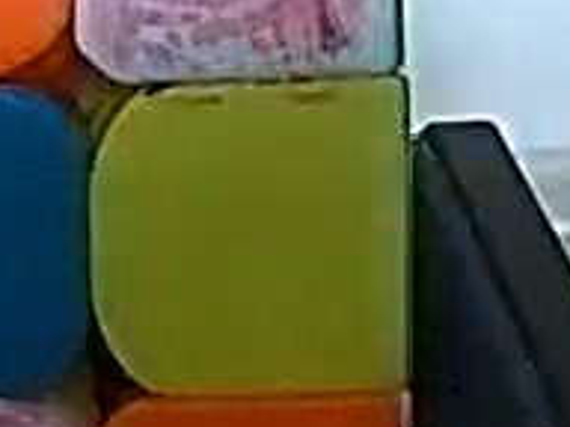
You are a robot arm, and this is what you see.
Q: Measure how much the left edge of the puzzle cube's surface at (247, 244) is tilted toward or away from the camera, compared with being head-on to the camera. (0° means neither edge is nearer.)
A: 1 degree away from the camera
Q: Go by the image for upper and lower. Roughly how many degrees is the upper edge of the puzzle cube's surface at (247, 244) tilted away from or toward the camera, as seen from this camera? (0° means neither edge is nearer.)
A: 11 degrees toward the camera
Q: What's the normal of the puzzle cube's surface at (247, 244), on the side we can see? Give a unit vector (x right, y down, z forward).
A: x=0.00, y=0.17, z=-0.99
